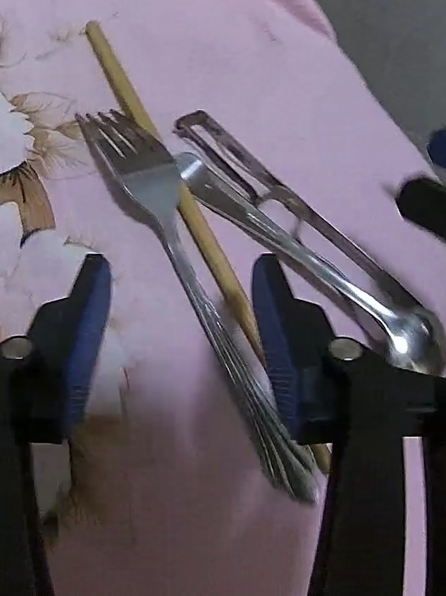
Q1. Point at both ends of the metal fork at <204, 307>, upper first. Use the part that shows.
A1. <109, 100> and <304, 505>

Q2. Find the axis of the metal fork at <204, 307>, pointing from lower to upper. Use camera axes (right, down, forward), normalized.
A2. x=-0.44, y=-0.89, z=0.14

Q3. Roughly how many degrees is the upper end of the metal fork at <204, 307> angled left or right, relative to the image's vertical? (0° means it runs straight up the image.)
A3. 26° left

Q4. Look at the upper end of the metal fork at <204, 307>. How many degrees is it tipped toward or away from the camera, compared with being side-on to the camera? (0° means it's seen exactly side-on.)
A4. 11° away

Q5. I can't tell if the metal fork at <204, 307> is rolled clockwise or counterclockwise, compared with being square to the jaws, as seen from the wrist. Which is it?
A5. counterclockwise

